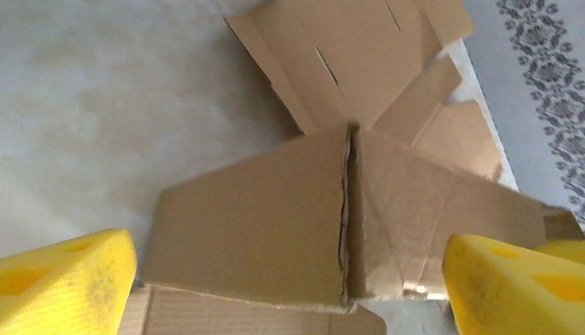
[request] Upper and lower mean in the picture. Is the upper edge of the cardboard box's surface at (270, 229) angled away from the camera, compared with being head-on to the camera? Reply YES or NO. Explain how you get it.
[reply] Normal (right, down, forward): [-0.73, -0.29, -0.62]
Result: YES
